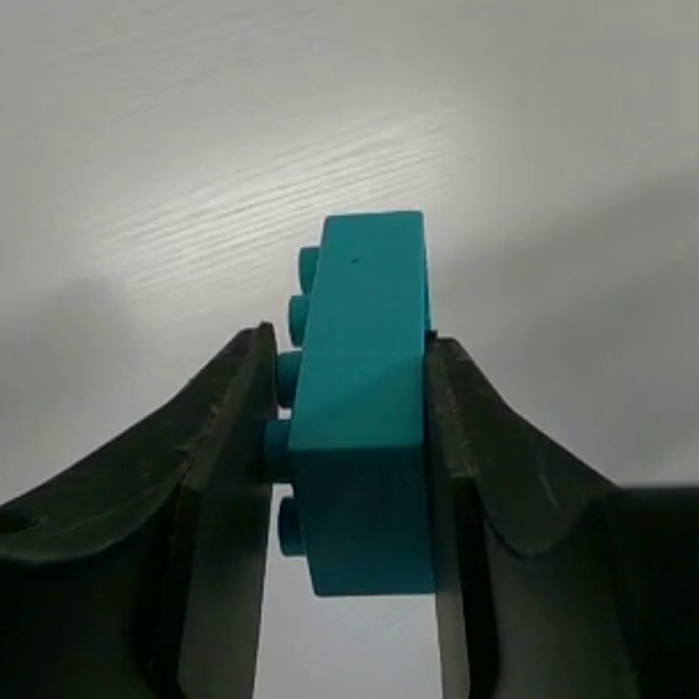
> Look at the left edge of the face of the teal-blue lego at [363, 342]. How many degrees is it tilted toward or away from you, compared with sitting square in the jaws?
away from me by 3 deg
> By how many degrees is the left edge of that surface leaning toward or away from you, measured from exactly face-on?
away from me by 7 deg
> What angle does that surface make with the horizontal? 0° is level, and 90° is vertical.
61 deg
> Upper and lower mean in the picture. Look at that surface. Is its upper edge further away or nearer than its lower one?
further away
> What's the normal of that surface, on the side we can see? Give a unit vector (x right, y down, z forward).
[-0.09, -0.79, -0.61]
